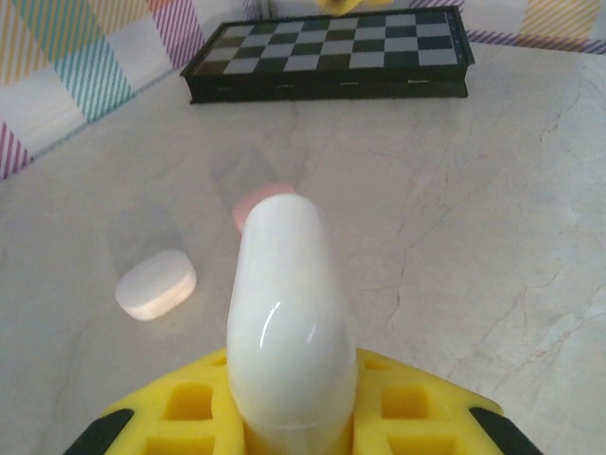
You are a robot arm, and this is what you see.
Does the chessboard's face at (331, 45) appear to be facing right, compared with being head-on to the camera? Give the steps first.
Normal (right, down, forward): [-0.12, -0.67, -0.73]
Result: nope
